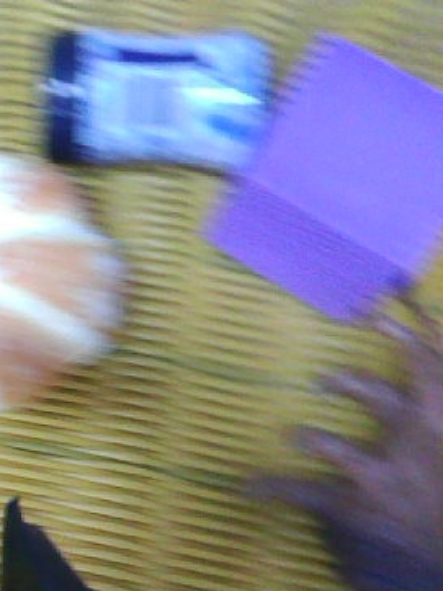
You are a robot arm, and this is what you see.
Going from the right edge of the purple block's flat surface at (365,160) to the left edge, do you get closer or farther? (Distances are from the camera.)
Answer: Closer.
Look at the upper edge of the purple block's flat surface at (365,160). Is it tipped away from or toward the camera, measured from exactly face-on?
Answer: Away from the camera.
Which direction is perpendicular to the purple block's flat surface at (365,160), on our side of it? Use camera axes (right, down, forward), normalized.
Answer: [0.21, -0.27, -0.94]
